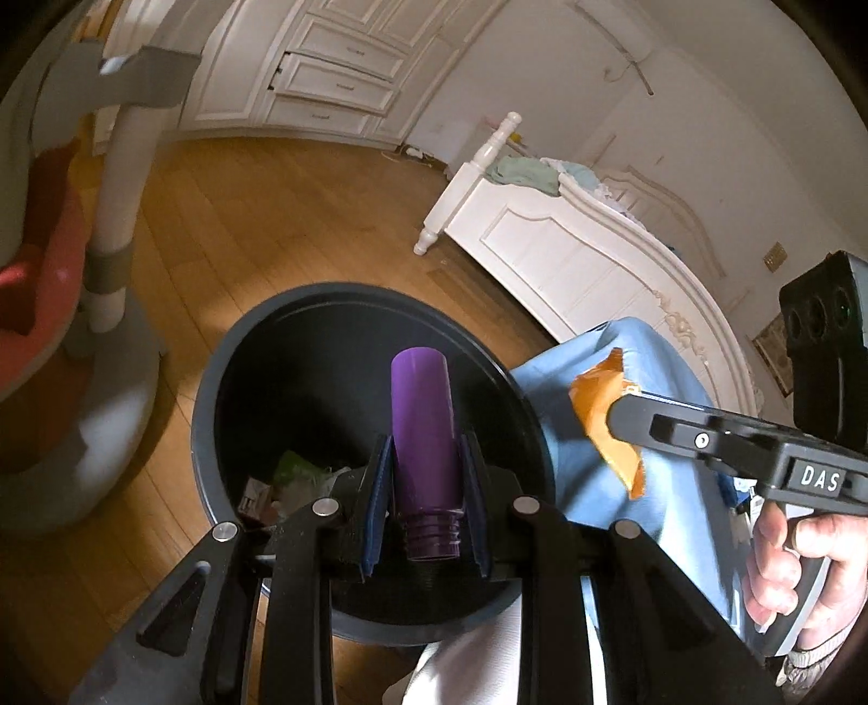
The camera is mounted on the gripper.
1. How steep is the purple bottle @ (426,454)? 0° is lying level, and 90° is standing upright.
9°
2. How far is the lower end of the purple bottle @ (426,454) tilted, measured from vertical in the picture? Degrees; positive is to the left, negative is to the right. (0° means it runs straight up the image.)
-3
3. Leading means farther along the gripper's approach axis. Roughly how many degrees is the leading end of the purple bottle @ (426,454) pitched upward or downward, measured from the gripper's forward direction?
44° upward
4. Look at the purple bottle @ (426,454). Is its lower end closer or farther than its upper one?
Closer
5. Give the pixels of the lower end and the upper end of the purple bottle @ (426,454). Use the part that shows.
(431,559) and (421,347)
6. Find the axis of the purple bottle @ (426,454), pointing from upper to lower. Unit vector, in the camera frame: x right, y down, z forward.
x=0.06, y=0.85, z=-0.53
